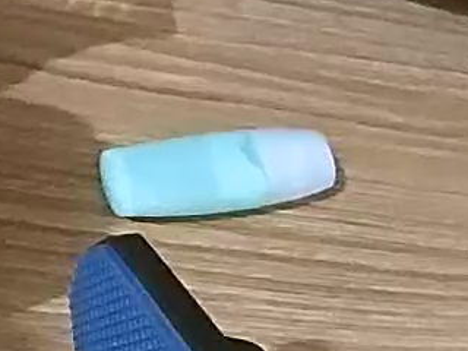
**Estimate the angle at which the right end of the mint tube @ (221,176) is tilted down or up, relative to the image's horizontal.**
6° up

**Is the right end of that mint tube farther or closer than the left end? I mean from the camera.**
farther

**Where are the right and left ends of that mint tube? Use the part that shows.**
(342,162) and (99,187)

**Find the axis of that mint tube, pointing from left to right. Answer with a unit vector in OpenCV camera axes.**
(0.88, -0.06, 0.47)

